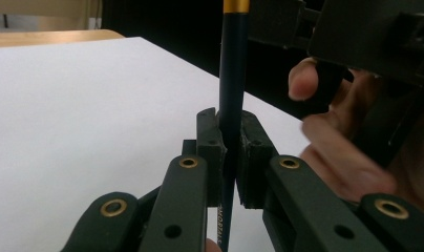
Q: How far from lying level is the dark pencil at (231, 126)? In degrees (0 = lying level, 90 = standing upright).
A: 64°
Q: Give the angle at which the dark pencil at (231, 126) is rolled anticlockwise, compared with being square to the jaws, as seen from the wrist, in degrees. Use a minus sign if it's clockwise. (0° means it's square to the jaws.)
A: -1
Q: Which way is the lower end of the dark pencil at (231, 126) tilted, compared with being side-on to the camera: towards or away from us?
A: away from us
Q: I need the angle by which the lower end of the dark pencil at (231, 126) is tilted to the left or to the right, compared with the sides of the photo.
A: 3° to the left
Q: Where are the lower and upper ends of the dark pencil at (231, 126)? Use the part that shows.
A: (224, 251) and (237, 0)
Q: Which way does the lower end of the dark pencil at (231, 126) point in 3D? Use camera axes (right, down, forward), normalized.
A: x=-0.03, y=0.96, z=0.27
